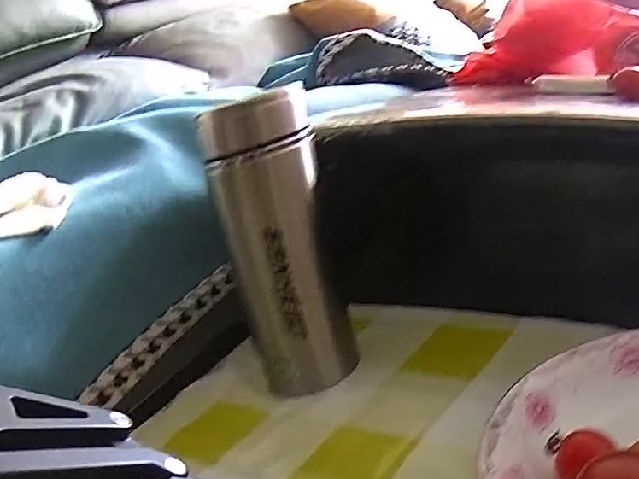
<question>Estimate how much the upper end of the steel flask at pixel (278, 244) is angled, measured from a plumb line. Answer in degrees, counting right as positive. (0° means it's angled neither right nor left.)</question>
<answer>5</answer>
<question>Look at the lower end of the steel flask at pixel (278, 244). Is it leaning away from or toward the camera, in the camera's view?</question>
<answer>away</answer>
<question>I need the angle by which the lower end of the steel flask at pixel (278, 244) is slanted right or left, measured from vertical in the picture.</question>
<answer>right by 11°</answer>
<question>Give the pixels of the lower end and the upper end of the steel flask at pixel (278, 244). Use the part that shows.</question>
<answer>(312, 394) and (255, 93)</answer>
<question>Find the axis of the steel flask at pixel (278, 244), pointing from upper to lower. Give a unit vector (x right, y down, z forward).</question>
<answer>x=0.20, y=0.95, z=0.24</answer>
